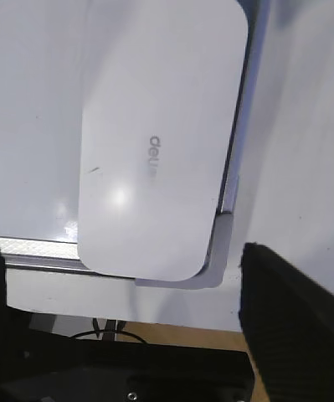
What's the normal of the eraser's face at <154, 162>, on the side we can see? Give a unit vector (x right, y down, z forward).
[0.07, 0.43, -0.90]
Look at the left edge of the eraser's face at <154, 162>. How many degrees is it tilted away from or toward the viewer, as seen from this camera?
toward the viewer by 3 degrees
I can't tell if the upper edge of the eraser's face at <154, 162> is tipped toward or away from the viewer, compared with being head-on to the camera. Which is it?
toward the viewer
